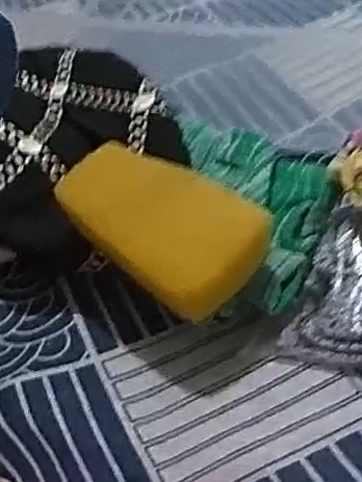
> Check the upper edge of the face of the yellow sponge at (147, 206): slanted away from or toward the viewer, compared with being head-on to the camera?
Away from the viewer
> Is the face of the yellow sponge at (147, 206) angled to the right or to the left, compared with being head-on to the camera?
To the left
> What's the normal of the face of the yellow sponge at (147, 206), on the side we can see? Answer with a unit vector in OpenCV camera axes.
(-0.23, -0.43, -0.87)
